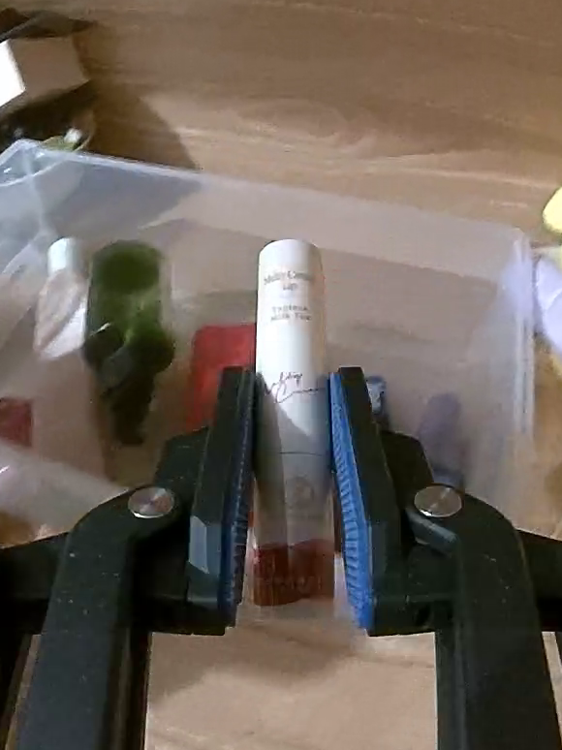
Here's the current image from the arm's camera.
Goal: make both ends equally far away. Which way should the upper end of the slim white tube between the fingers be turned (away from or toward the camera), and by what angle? turn it 21° toward the camera
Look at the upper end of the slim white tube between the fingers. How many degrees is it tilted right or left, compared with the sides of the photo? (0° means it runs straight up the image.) 2° left
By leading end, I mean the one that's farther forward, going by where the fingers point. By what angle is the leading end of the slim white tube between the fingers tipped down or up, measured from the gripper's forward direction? 39° up
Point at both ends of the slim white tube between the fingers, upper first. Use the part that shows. (284, 238) and (298, 605)
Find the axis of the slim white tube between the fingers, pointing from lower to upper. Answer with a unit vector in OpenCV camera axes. (-0.03, -0.92, 0.40)
